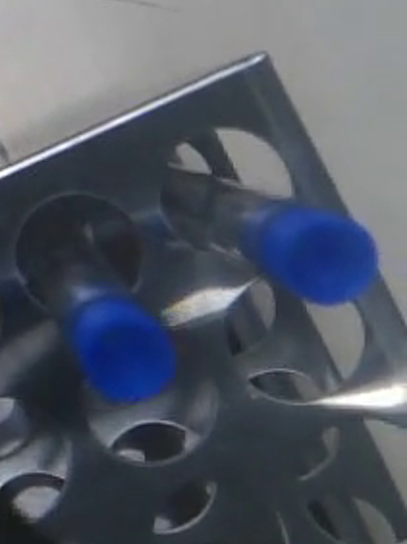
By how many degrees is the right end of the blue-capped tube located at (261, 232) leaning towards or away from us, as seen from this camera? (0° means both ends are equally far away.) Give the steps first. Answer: Ends: right (372, 281); left (160, 187)
Axis, left to right (right, down, forward): (0.39, 0.25, -0.89)
Result: towards us by 62°
